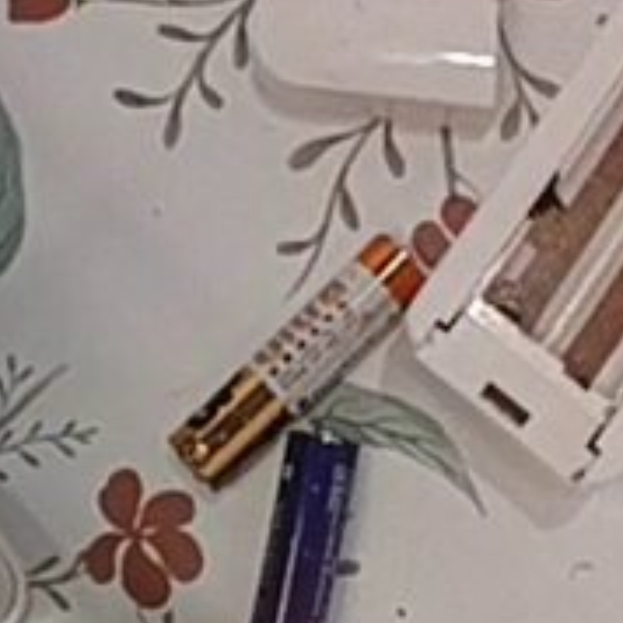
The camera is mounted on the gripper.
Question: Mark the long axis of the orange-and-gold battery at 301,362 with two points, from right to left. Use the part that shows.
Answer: 411,254 and 190,469

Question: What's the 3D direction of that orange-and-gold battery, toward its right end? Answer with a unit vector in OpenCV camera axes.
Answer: [0.72, -0.69, 0.10]

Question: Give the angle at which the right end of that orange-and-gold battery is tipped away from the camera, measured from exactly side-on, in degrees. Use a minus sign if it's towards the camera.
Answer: 4

